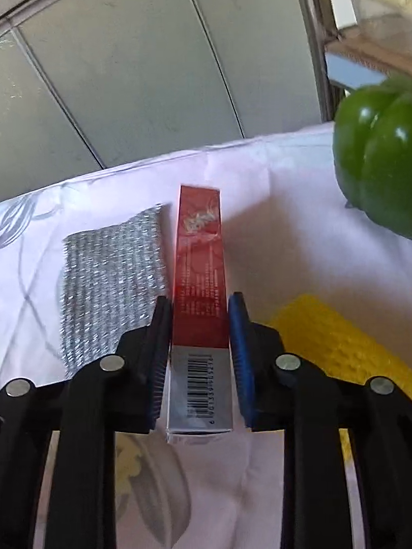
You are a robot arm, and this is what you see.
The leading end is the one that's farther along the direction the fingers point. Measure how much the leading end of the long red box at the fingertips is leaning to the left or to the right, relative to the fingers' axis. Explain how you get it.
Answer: Ends: upper (200, 185); lower (199, 435)
Axis, lower to upper (right, down, forward): (-0.01, -0.77, 0.63)
Fingers: (-0.03, -0.41, 0.91)
Result: 1 degree right.
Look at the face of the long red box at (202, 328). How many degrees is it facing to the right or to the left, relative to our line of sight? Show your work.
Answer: Normal (right, down, forward): (0.20, -0.62, -0.76)
Result: 13 degrees right.
